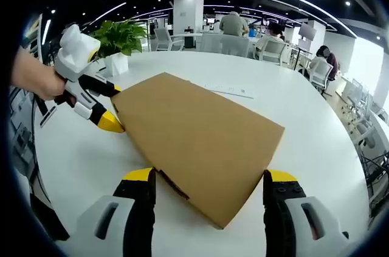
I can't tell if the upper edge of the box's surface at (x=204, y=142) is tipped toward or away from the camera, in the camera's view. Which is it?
away from the camera

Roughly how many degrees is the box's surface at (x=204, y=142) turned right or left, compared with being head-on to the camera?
1° left

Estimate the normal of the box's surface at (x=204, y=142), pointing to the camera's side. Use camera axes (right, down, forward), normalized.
[-0.06, -0.65, -0.76]

